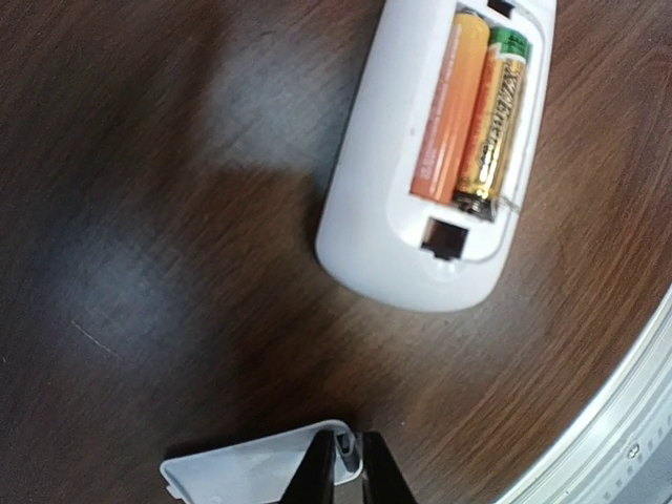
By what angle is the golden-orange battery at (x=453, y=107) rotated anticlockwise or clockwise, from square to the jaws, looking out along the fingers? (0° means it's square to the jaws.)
clockwise by 16 degrees
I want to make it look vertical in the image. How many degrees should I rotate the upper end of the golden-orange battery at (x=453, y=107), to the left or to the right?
turn it to the left by 14 degrees
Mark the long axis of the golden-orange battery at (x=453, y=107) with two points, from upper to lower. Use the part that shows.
(x=475, y=14) and (x=428, y=199)
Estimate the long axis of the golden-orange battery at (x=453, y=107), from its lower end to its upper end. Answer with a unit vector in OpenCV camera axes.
(0.27, -0.95, -0.15)
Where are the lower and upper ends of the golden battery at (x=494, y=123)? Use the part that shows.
(x=472, y=215) and (x=511, y=29)
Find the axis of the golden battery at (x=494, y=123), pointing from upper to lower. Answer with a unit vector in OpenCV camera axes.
(-0.24, 0.96, 0.16)
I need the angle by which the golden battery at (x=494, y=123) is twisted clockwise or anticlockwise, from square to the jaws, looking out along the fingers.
clockwise by 15 degrees
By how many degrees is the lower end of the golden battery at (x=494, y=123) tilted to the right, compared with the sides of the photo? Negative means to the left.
-12
